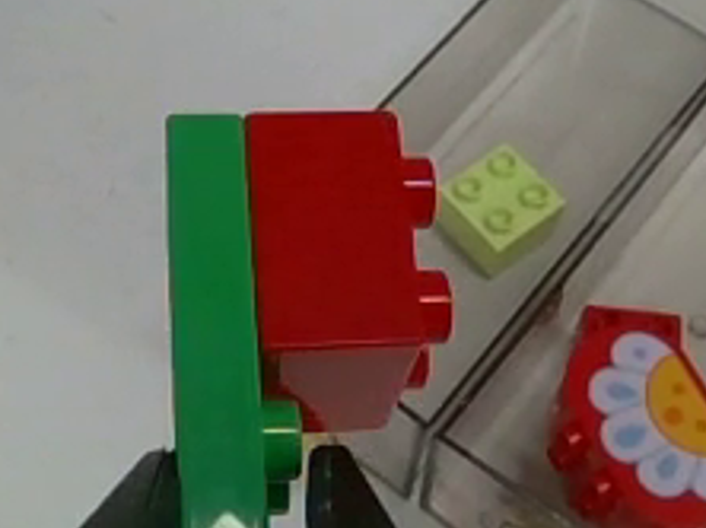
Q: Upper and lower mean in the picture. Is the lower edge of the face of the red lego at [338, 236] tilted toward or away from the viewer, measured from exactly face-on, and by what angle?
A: Toward by 28°
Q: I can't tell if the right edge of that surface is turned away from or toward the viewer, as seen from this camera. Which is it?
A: Away
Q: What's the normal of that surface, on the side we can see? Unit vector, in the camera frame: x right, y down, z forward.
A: x=0.14, y=-0.45, z=-0.88
